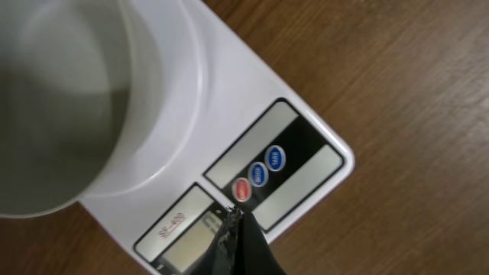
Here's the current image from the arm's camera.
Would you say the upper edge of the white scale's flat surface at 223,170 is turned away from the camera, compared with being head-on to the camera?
no
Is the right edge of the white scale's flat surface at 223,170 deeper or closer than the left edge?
closer
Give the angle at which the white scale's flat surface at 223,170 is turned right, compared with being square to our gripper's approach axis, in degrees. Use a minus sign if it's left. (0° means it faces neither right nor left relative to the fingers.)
-6
